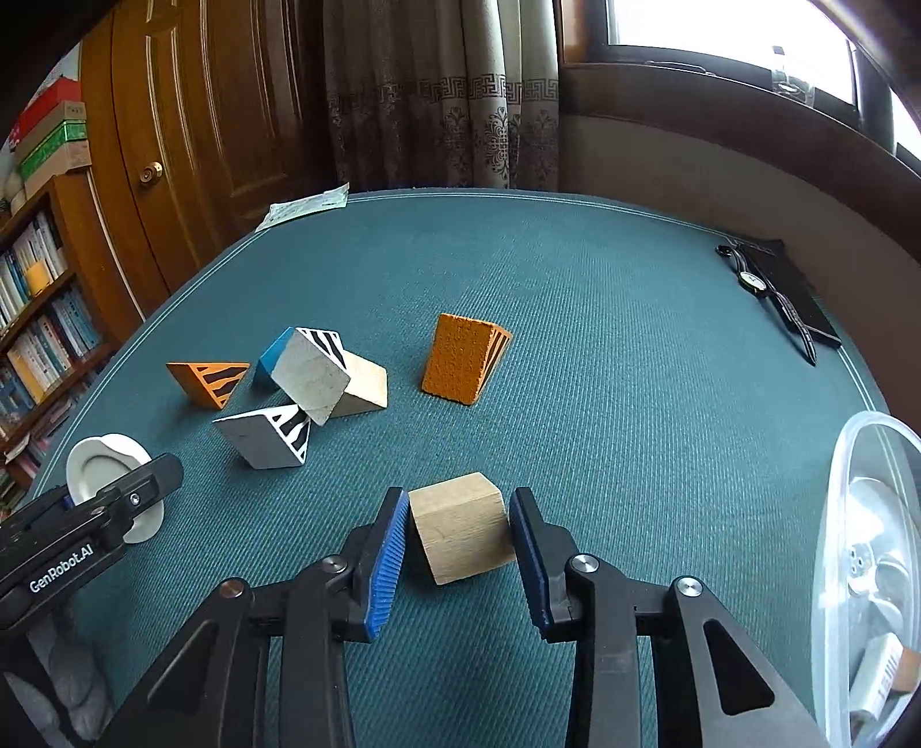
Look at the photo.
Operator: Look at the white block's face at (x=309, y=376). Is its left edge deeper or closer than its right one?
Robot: deeper
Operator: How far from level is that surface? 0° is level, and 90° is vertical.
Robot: 45°
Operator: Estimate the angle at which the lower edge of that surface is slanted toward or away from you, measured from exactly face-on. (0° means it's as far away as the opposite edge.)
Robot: away by 1°
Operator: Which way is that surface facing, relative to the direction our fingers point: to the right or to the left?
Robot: left
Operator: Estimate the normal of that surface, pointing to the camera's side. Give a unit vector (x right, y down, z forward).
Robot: [-0.19, 0.00, -0.98]
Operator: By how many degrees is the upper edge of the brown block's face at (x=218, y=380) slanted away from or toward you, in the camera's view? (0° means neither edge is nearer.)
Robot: toward by 6°
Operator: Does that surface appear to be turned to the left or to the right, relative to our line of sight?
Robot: right
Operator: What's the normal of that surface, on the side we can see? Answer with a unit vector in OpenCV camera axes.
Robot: [0.98, 0.09, -0.15]
